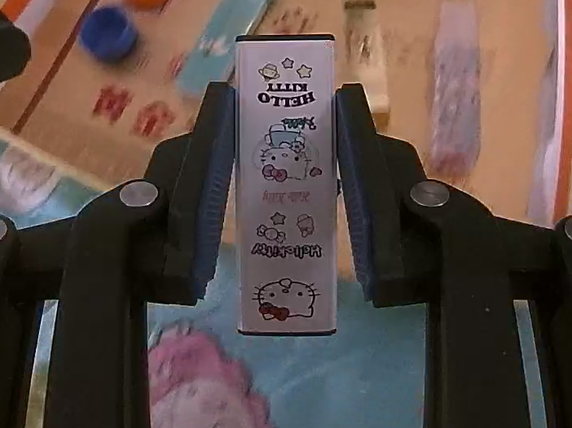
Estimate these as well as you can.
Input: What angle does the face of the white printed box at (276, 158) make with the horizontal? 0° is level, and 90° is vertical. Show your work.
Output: Normal (right, down, forward): [-0.08, 0.08, -0.99]
Up: [-0.15, -0.28, -0.95]
Result: 22 degrees
